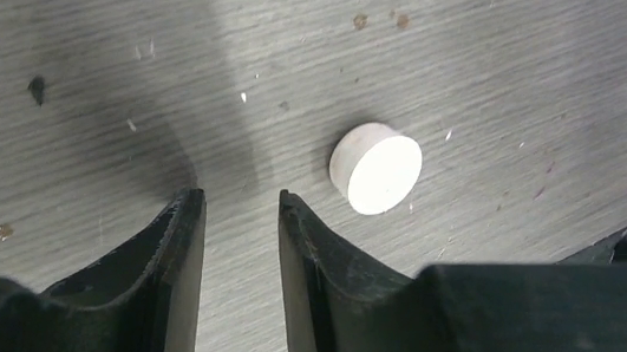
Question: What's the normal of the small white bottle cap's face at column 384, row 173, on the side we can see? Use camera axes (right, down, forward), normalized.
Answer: (0.50, 0.46, -0.73)

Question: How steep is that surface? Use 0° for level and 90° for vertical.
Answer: 3 deg.

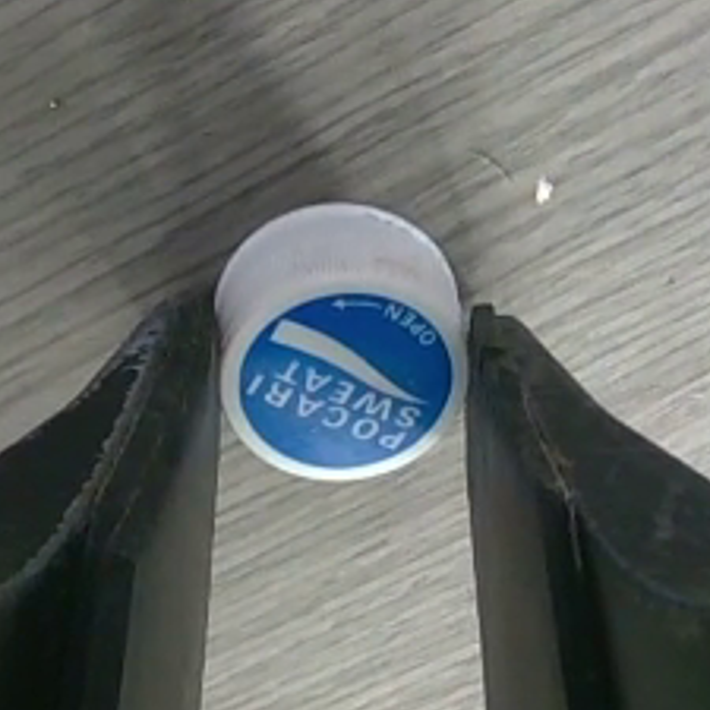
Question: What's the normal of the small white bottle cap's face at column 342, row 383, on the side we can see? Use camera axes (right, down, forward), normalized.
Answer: (0.06, 0.49, -0.87)

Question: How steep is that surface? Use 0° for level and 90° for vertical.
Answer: 6 deg.

